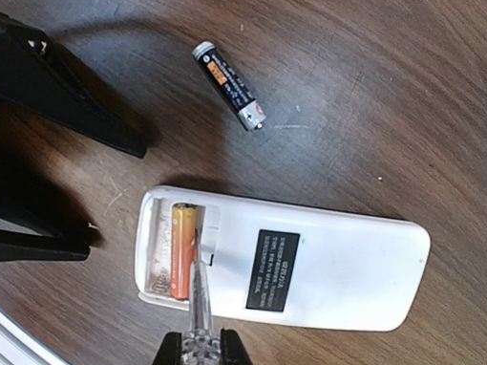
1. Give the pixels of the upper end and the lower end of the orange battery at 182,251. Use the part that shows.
186,204 and 179,299
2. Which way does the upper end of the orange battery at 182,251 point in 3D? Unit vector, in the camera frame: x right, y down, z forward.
[0.10, -0.98, -0.16]
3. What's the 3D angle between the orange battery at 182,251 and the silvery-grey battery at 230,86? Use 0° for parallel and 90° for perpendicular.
41°
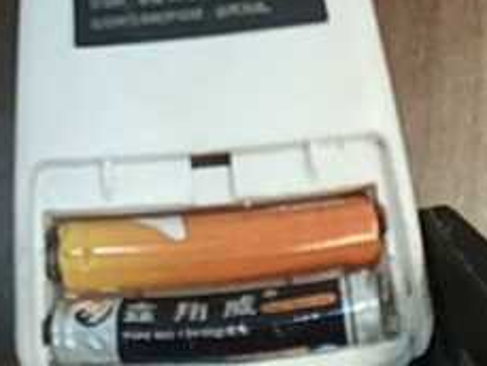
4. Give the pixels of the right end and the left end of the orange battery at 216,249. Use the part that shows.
382,228 and 49,258
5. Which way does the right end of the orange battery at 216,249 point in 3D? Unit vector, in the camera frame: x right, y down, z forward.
[0.99, -0.10, 0.08]
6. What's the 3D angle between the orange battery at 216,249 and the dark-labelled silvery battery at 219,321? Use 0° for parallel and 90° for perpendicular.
5°
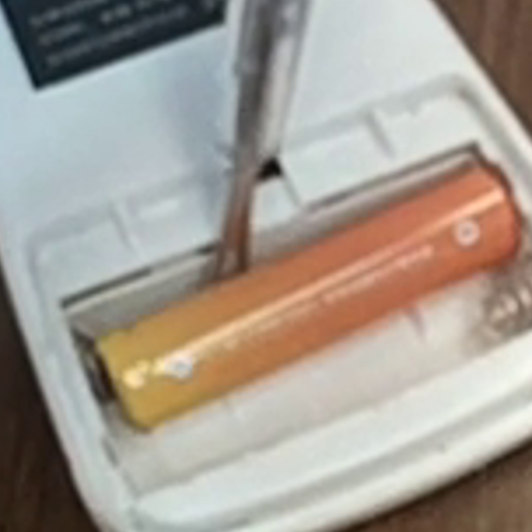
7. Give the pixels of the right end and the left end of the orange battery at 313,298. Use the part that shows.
513,199 and 111,392
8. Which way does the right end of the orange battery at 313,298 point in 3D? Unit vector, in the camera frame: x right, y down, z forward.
[0.89, -0.41, 0.21]
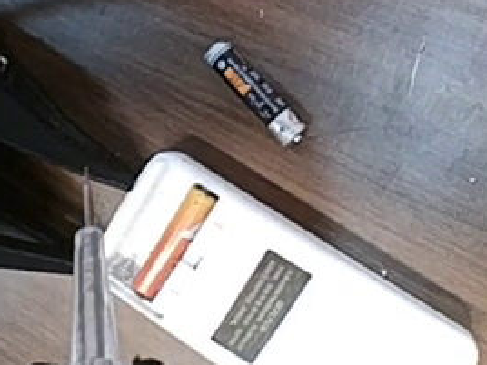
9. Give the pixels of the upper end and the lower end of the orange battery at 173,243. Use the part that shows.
206,190 and 140,296
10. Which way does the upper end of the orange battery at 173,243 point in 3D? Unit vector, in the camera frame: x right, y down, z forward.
[0.50, -0.85, -0.14]
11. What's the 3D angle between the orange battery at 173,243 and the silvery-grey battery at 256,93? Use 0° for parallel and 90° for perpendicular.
74°
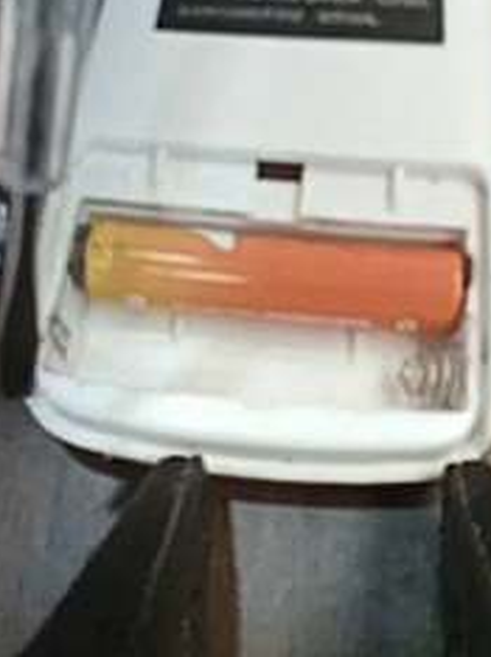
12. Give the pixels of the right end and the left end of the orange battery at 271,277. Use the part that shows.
466,294 and 78,253
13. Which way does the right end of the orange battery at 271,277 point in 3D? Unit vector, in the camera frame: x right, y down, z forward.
[0.99, 0.11, -0.10]
